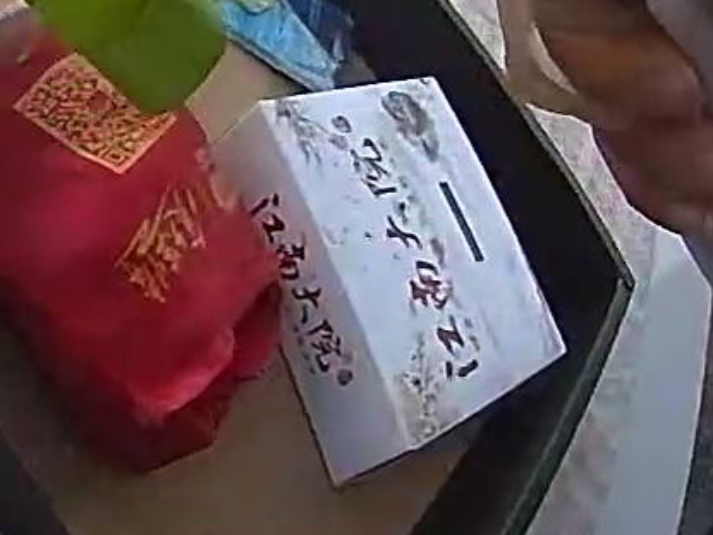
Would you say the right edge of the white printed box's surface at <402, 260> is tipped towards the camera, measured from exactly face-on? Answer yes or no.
no

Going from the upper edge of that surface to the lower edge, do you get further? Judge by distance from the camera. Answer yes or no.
no

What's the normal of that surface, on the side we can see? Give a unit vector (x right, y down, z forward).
x=0.67, y=-0.44, z=-0.60

